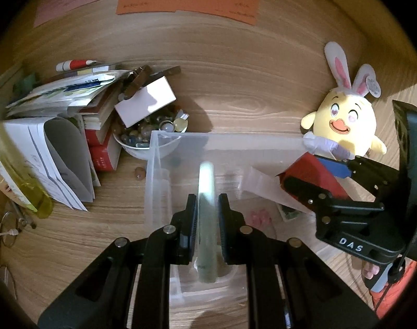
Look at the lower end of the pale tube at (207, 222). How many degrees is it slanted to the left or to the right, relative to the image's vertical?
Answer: to the right by 1°
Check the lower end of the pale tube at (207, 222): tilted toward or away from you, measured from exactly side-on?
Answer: toward me
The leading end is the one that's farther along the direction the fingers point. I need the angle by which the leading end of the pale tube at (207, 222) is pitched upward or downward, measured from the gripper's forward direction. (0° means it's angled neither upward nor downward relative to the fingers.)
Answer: upward by 45°
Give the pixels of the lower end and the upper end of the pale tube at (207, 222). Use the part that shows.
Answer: (207, 282) and (206, 162)
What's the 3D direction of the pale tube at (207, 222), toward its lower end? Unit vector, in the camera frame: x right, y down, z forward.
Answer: (0.01, 0.88, -0.47)
